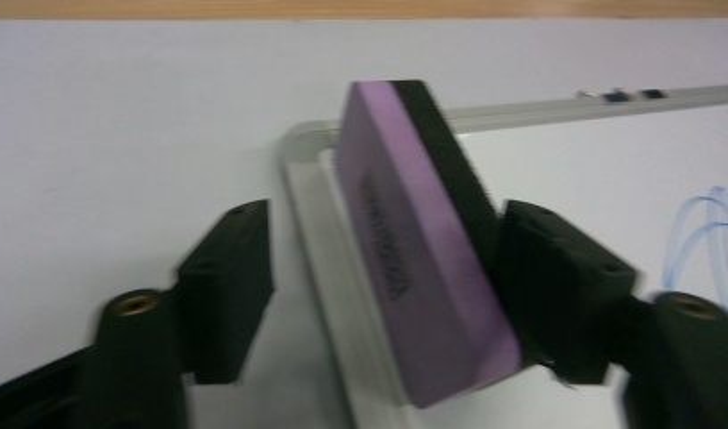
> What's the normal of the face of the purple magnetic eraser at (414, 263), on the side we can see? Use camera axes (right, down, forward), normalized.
[-0.91, 0.11, -0.40]
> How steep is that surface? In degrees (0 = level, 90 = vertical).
85°
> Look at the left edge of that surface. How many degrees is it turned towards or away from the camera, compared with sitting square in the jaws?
68° away
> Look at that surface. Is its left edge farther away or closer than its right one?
Farther away
